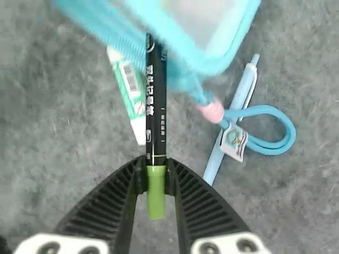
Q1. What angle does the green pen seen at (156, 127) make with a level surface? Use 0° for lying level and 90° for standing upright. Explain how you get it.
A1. Ends: upper (155, 34); lower (156, 219)
Axis, lower to upper (right, down, forward): x=-0.01, y=-1.00, z=0.00
Up: x=0.08, y=0.13, z=-0.99
Result: 7 deg

